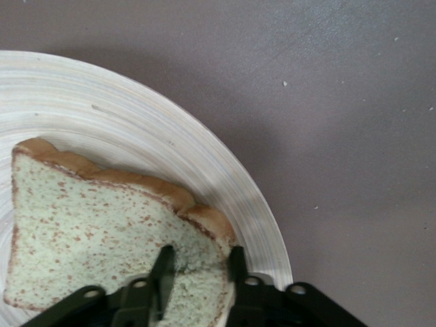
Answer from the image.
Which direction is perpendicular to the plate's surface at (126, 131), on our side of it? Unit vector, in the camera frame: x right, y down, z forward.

x=-0.20, y=0.48, z=-0.85

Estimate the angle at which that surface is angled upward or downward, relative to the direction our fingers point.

23 degrees downward

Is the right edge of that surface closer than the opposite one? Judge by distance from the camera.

yes

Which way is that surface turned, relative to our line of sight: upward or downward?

downward

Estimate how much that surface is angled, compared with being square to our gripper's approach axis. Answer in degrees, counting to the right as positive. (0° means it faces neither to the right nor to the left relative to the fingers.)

-13

